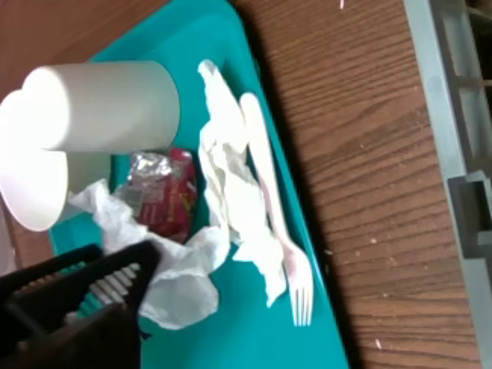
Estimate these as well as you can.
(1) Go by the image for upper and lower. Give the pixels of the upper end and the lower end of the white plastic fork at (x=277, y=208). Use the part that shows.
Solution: (x=243, y=94) and (x=312, y=323)
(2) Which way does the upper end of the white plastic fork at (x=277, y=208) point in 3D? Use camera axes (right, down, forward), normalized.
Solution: x=-0.29, y=-0.96, z=0.03
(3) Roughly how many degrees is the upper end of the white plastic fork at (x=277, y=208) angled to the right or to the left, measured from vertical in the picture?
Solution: 17° left
